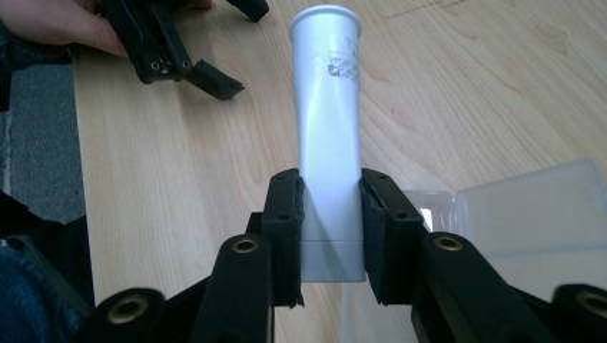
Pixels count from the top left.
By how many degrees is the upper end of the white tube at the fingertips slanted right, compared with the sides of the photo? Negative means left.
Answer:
-3
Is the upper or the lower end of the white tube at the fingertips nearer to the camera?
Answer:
lower
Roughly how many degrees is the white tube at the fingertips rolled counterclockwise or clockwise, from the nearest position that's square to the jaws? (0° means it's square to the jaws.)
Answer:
counterclockwise by 2 degrees
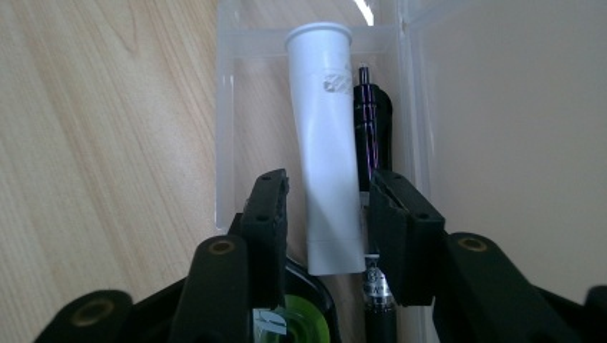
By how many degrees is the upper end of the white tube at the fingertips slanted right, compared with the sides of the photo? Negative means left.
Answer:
-5
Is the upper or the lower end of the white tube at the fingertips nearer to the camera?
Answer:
lower
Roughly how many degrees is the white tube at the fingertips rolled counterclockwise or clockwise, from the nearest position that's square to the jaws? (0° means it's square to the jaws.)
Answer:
counterclockwise by 5 degrees
